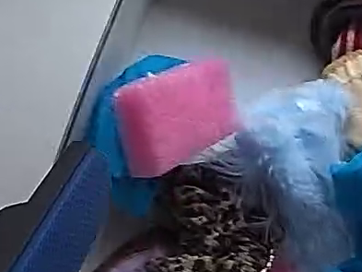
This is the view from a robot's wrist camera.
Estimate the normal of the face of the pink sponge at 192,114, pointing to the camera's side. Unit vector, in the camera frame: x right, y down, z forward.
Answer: [0.75, -0.05, -0.66]
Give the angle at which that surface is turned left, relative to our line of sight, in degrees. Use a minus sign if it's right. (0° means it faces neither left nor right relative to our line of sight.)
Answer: -50
